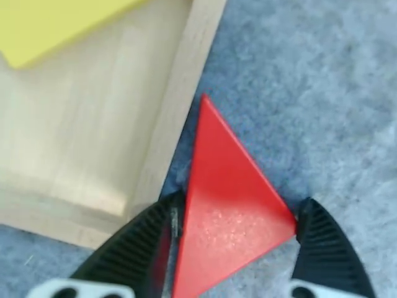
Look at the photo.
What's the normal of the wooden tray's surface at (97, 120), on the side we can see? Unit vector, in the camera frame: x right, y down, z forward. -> [-0.02, 0.31, -0.95]
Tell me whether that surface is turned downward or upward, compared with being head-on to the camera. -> down
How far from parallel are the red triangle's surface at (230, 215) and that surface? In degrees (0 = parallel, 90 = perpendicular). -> 3°
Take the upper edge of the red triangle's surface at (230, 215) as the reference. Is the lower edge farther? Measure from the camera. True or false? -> true
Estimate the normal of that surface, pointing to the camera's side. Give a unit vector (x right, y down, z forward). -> [-0.06, 0.29, -0.96]
